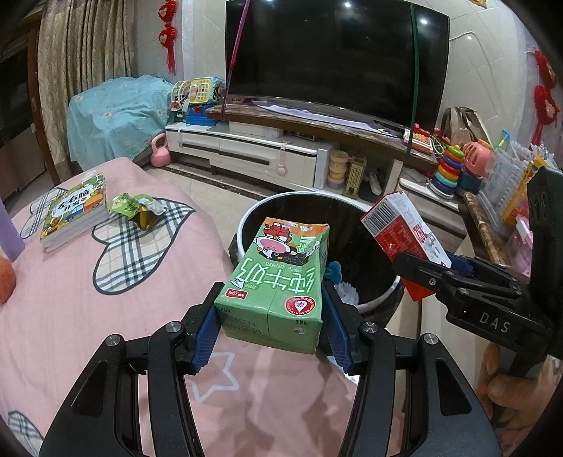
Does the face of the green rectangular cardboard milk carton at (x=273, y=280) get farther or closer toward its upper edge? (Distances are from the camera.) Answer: farther
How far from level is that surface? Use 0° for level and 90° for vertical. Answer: 12°
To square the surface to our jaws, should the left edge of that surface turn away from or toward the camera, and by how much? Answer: turn it 1° toward the camera
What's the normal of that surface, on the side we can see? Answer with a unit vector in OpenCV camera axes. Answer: [0.02, -0.86, -0.51]
